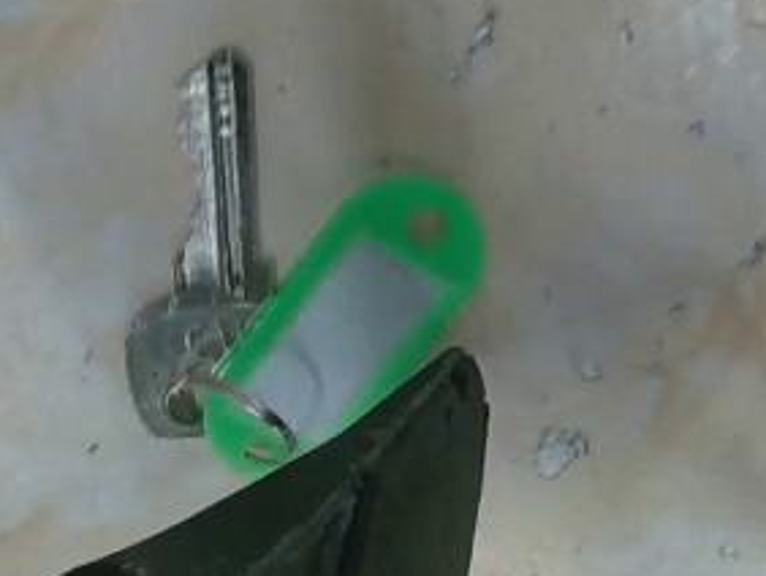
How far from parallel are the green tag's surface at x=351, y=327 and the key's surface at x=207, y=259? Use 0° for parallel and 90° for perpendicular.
12 degrees
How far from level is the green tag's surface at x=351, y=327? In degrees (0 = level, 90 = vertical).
12 degrees
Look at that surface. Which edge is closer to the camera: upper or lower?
upper
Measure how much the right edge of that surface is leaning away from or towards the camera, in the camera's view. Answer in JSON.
{"direction": "towards", "degrees": 2}
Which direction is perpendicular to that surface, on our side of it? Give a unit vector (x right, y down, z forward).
(0.00, 0.21, -0.98)
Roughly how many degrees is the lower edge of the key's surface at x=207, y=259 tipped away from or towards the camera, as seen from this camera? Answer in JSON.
{"direction": "away", "degrees": 22}
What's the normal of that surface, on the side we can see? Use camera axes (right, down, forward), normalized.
(0.07, 0.39, -0.92)
